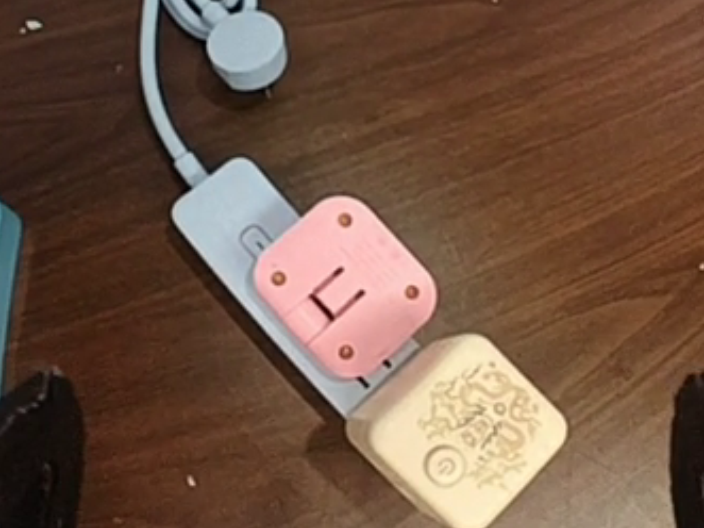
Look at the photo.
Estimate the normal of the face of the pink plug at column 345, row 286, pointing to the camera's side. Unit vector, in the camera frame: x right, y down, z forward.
[0.10, -0.08, -0.99]

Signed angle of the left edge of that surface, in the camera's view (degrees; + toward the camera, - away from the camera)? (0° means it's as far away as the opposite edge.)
5

